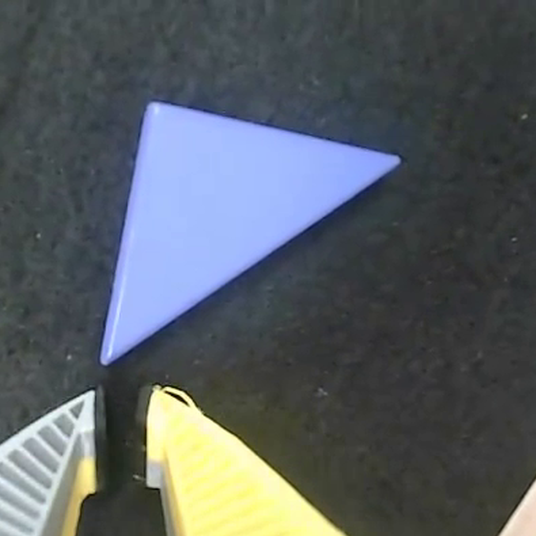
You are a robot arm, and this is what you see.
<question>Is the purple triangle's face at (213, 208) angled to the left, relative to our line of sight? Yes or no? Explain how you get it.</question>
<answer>Normal (right, down, forward): x=0.26, y=0.04, z=-0.97
Result: no</answer>
